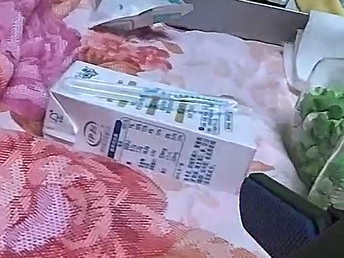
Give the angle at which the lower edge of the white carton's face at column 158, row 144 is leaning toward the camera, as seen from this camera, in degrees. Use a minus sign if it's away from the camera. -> -23
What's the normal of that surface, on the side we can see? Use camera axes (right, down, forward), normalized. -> (-0.10, 0.37, -0.93)
